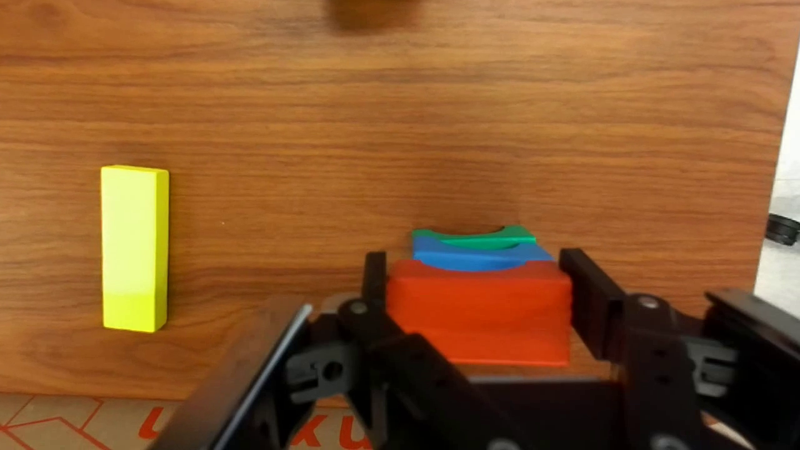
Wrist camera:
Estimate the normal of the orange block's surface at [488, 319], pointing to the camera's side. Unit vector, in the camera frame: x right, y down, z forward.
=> (-0.06, 0.10, -0.99)
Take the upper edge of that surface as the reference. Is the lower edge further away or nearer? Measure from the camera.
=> Further away
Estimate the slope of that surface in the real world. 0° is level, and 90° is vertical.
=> 6°
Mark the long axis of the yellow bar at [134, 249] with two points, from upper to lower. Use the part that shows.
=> [134, 166] and [133, 334]
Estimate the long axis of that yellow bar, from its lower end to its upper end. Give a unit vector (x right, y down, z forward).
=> (0.13, -0.97, -0.21)
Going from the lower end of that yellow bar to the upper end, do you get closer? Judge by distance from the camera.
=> Yep
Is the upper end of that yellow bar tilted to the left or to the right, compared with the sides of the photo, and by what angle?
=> 1° right
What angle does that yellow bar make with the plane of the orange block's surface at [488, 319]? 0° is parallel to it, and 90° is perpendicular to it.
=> 5°
